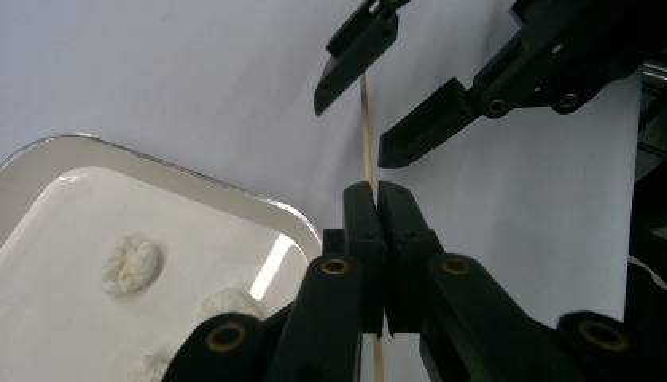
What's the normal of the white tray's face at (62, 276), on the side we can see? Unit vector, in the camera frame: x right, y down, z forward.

x=0.00, y=-0.34, z=-0.94

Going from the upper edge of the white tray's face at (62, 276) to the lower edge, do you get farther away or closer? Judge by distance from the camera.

Closer

